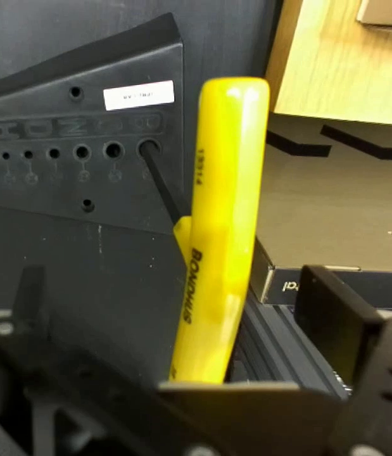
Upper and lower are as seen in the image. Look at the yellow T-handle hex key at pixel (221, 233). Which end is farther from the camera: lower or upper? The lower end.
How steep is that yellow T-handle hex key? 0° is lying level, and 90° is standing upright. 8 degrees.
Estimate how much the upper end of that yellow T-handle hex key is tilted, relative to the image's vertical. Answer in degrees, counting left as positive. -7
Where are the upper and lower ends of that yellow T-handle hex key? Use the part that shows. (241, 77) and (202, 387)
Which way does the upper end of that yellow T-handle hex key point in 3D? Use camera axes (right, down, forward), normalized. [0.10, -0.95, -0.29]
